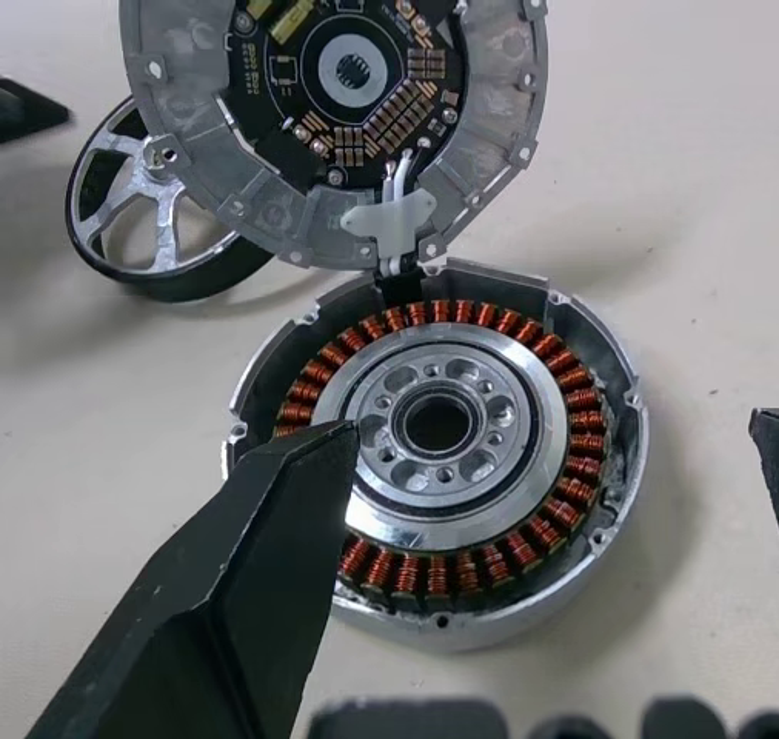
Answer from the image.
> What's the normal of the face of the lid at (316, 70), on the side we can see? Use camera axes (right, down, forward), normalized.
[0.19, 0.42, -0.89]
